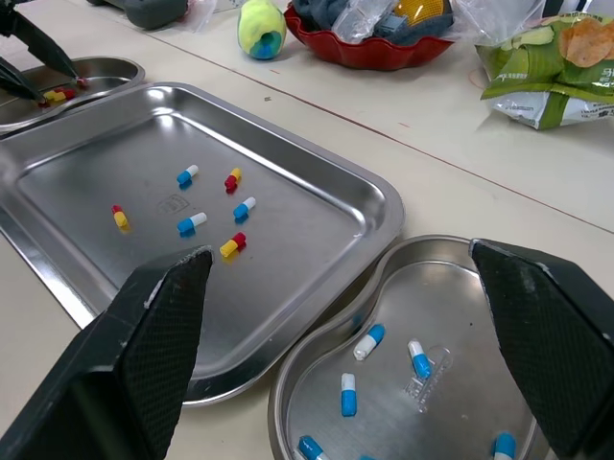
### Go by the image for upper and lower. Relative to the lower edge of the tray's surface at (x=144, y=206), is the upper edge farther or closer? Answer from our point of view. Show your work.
Normal (right, down, forward): x=0.02, y=-0.70, z=-0.71
Result: Farther.

